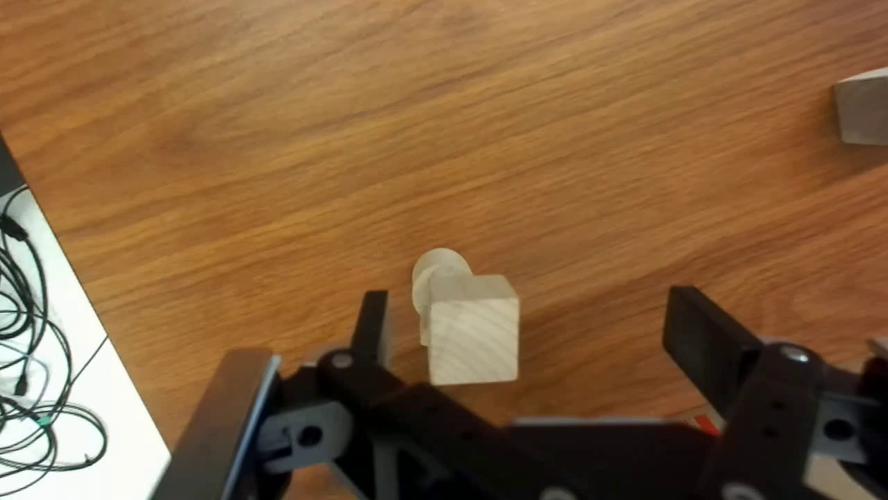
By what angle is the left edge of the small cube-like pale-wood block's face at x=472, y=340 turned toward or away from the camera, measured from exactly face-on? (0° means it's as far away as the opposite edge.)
toward the camera by 4 deg
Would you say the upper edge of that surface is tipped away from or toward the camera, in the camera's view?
toward the camera
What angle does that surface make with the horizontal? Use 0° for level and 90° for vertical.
2 deg
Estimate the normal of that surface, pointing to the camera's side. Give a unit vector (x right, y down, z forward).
(0.01, 0.24, -0.97)
